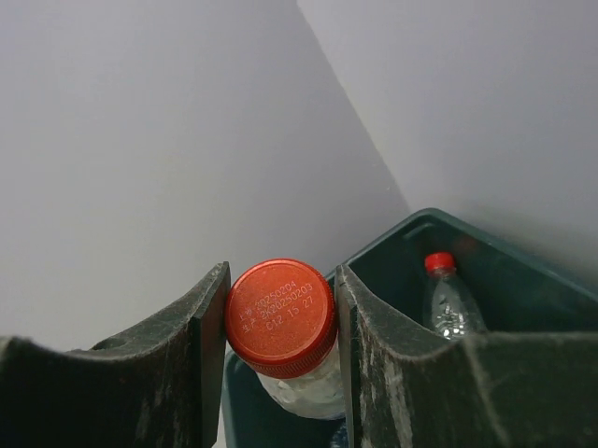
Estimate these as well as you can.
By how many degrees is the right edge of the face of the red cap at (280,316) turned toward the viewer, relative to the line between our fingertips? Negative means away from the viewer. 8
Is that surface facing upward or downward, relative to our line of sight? Up.
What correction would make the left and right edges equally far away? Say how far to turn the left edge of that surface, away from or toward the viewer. Turn it toward the viewer by 13 degrees.
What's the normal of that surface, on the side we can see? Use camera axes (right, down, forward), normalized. (-0.17, -0.53, -0.83)
